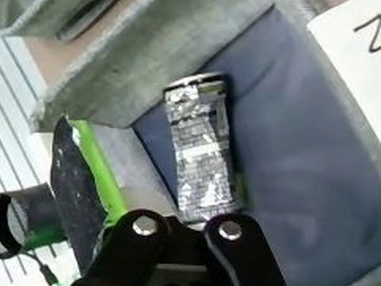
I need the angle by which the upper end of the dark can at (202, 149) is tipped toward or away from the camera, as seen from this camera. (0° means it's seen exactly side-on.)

Toward by 6°.

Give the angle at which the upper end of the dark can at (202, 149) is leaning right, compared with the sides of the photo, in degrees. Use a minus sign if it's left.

-8

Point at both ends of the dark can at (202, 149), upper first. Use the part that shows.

(190, 75) and (210, 223)

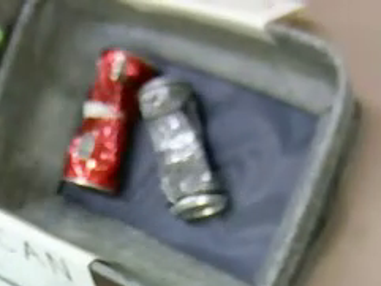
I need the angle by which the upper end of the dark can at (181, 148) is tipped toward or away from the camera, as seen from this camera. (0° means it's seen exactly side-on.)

Away by 15°.

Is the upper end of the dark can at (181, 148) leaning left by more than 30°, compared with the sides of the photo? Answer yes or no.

No.

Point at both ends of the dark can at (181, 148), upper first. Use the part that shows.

(158, 77) and (202, 219)

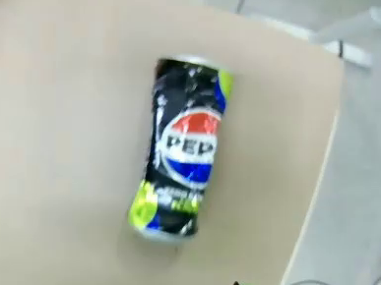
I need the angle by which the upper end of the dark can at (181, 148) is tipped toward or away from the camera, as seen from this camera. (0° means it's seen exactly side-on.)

Away by 1°.

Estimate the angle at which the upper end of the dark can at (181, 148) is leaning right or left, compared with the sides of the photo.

Right by 12°.

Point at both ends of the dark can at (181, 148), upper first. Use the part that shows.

(199, 58) and (160, 239)

